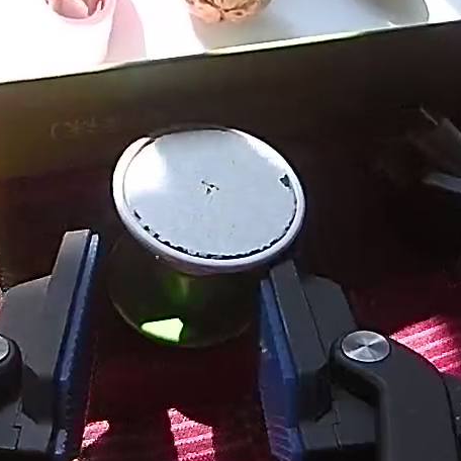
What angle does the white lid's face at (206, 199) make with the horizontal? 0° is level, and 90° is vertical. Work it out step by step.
Normal (right, down, forward): (0.19, -0.58, -0.80)
Up: (0.23, -0.41, -0.88)
Result: 11 degrees
